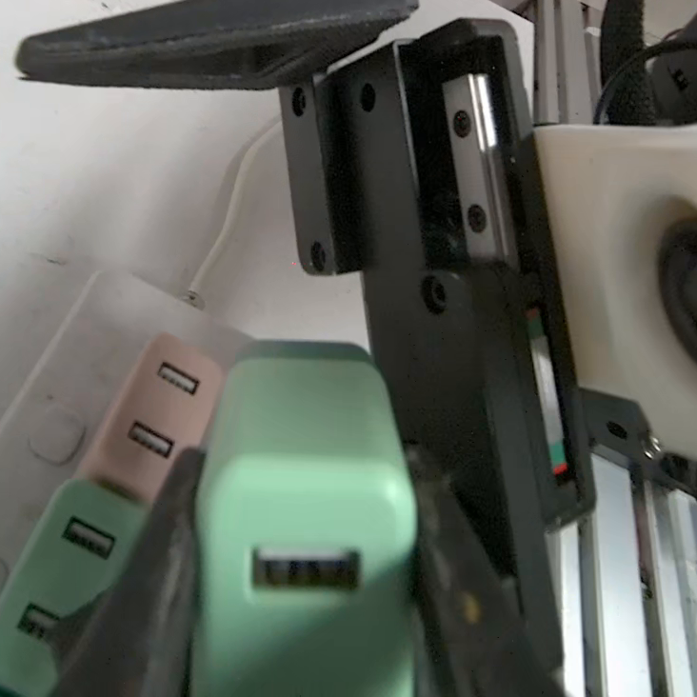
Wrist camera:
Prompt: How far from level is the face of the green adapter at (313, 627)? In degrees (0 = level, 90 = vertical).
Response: 47 degrees.

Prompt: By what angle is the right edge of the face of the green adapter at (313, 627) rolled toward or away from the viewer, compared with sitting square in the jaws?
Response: 1 degree away.

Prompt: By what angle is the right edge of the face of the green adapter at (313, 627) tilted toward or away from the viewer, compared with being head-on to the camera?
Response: 4 degrees away.

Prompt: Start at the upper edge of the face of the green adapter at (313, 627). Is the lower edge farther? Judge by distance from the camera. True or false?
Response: True.

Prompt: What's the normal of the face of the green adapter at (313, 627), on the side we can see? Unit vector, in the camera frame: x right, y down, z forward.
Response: (0.11, 0.33, -0.94)

